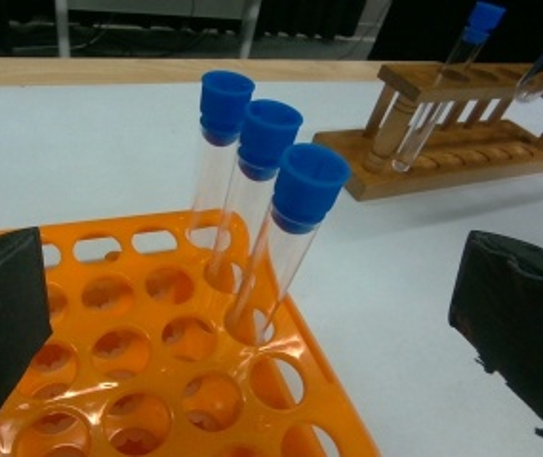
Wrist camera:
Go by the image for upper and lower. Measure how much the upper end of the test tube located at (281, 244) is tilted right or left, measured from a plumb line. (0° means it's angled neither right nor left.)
1° right
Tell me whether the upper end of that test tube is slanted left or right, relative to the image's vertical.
right
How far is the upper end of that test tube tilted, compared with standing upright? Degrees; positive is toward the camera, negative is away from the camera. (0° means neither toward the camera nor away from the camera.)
3
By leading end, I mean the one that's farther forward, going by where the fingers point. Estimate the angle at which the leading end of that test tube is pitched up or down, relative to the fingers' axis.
60° down
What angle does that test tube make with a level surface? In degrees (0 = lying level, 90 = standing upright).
87°
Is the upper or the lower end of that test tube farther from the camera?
lower
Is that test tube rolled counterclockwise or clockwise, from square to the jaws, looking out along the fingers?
clockwise
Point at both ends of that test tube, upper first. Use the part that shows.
(323, 147) and (239, 340)
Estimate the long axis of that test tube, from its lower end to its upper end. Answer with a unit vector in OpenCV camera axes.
(0.26, -0.67, -0.70)
